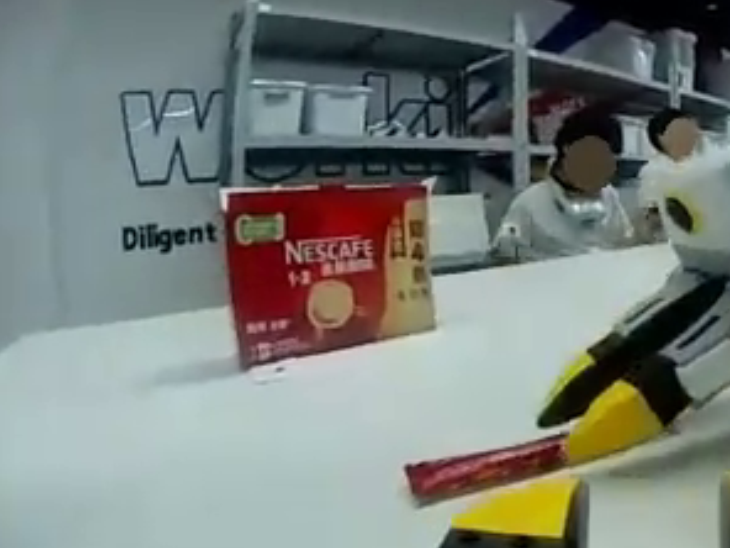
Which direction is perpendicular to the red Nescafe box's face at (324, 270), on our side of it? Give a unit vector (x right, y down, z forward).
[0.39, 0.06, -0.92]
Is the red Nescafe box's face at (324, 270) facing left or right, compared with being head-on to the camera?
Right.
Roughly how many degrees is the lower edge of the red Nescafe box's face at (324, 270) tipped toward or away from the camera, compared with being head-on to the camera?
Away by 3 degrees.
